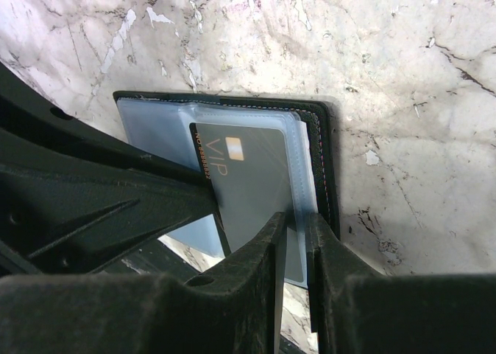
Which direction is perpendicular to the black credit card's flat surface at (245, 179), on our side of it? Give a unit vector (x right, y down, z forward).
(-0.60, 0.44, -0.67)
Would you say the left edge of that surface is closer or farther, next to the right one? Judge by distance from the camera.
farther
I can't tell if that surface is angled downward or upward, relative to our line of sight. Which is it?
down
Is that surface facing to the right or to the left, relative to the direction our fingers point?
left
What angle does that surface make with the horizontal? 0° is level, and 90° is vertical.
6°
